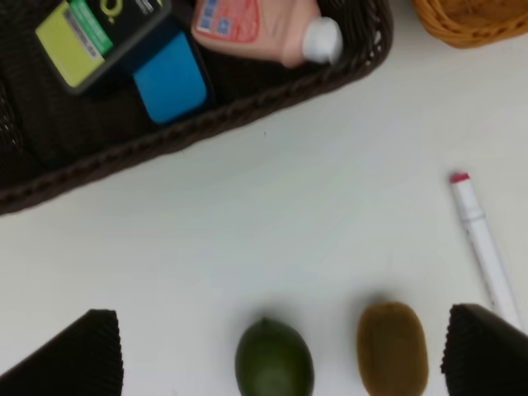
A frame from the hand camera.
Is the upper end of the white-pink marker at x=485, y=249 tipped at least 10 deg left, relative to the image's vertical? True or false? True
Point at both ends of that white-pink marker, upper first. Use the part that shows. x=458, y=173 and x=513, y=331
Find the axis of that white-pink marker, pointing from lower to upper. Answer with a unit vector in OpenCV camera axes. x=-0.32, y=-0.95, z=0.03
